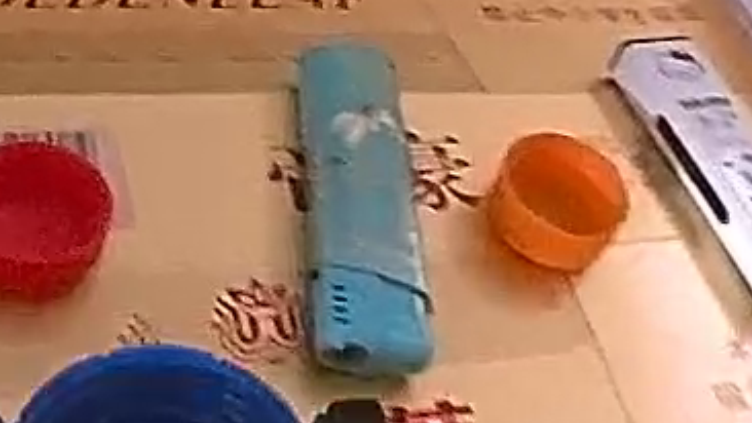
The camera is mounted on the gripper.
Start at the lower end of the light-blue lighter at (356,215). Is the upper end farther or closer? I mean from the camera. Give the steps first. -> Ends: upper (343,42); lower (368,389)
Axis, lower to upper (right, down, forward): [-0.07, -0.78, 0.62]
Result: Farther.
